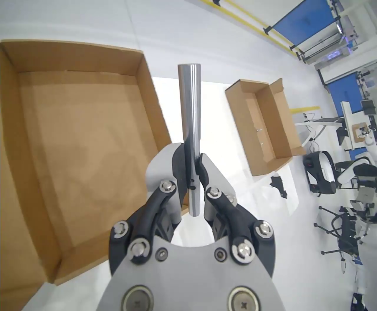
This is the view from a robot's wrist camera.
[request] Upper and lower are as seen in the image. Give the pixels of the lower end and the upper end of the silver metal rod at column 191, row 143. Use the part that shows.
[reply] column 193, row 216 and column 189, row 63
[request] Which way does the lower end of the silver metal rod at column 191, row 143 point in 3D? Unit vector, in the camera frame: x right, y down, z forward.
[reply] (0.04, 0.88, 0.47)
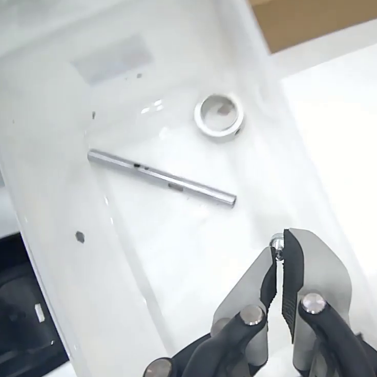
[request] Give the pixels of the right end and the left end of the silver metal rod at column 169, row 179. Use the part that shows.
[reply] column 235, row 201 and column 87, row 153
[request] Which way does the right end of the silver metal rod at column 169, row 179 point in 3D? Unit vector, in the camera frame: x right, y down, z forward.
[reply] (0.89, 0.29, -0.35)
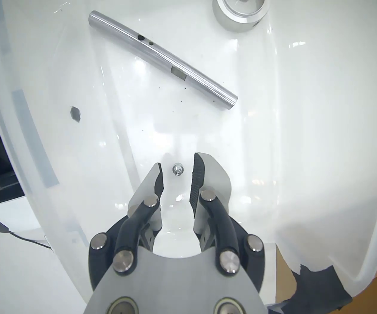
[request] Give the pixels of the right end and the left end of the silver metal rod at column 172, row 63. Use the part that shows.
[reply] column 234, row 104 and column 89, row 14
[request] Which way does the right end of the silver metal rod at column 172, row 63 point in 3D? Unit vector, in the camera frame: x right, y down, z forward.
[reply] (0.85, 0.49, 0.18)
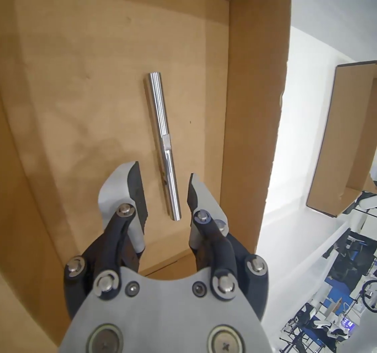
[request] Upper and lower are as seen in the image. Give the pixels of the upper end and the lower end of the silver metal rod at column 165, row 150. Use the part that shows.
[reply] column 154, row 72 and column 175, row 220
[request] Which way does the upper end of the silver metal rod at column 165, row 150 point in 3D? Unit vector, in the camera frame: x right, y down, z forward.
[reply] (-0.09, -0.91, -0.40)
